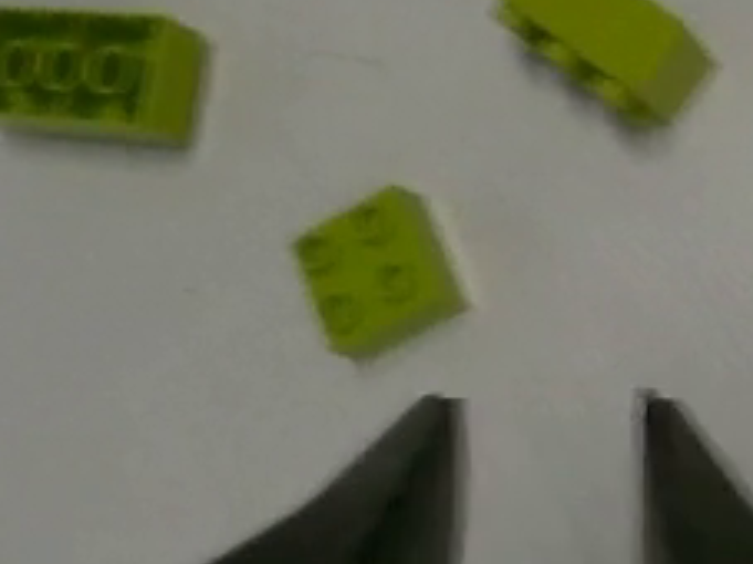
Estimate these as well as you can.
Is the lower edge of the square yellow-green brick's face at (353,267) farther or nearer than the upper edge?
Nearer.
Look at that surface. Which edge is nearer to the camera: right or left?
The right edge.
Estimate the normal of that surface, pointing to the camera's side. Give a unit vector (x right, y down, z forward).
(-0.44, -0.18, -0.88)
